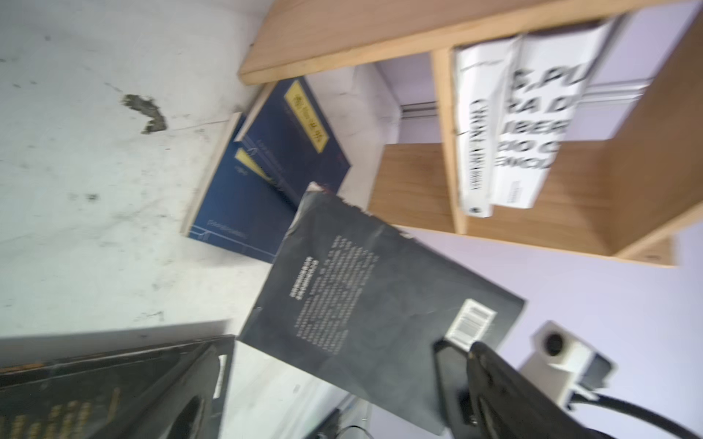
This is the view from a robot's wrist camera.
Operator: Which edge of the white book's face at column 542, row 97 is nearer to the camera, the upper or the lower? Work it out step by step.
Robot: Normal (right, down, forward): [-0.31, 0.92, -0.25]
Result: The upper edge.
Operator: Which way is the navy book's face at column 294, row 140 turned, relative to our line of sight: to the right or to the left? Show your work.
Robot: Normal (right, down, forward): [0.87, 0.11, -0.48]
Result: To the right.
